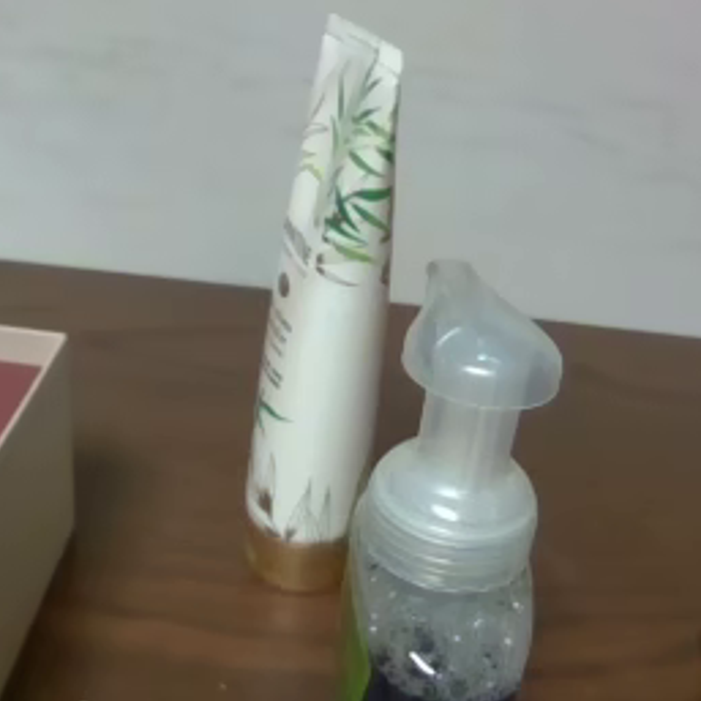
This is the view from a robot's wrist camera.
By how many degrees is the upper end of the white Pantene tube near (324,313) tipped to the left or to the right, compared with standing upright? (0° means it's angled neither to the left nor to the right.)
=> 0 degrees.
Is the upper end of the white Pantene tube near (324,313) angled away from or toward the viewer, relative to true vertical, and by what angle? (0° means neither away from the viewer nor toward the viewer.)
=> 4 degrees away.
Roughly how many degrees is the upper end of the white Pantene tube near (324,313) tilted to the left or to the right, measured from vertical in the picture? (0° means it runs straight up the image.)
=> 7 degrees right.
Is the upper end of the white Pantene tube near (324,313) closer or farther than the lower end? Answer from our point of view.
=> Closer.
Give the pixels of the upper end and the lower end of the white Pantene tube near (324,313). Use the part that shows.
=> (359,20) and (291,588)
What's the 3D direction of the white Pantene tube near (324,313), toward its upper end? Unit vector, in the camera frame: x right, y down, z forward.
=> x=0.12, y=-0.92, z=-0.38
